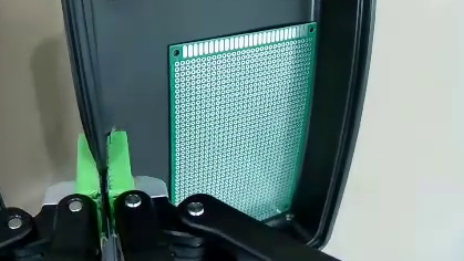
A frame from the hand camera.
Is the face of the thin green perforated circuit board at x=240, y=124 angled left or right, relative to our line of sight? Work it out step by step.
Normal (right, down, forward): x=0.44, y=0.48, z=-0.76
Result: right
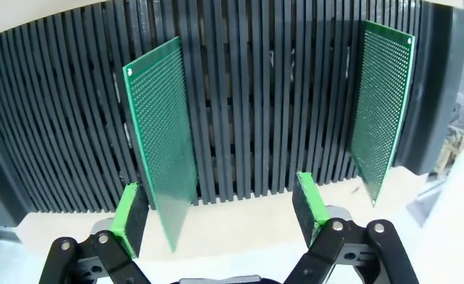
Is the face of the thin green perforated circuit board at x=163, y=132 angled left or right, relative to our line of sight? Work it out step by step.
Normal (right, down, forward): x=0.99, y=0.02, z=-0.12
Result: right
